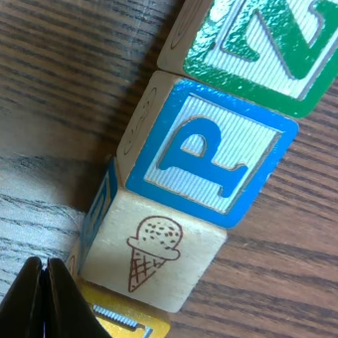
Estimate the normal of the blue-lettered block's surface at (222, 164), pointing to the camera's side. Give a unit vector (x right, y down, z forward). [0.20, 0.34, -0.92]
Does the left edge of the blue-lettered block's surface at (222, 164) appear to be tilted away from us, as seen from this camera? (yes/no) no
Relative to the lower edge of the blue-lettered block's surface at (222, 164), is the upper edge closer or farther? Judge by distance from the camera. closer
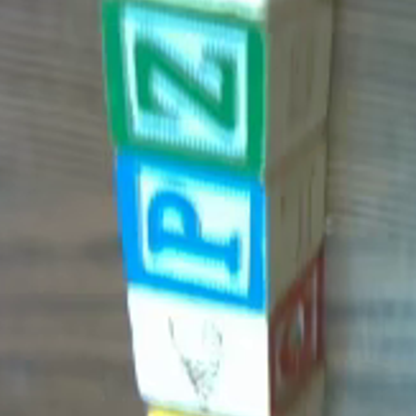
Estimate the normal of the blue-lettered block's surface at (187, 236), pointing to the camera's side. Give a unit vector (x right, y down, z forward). [-0.47, 0.44, -0.76]
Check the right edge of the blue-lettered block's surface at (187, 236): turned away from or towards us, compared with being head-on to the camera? towards
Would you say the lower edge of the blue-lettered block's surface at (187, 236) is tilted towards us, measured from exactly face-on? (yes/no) no
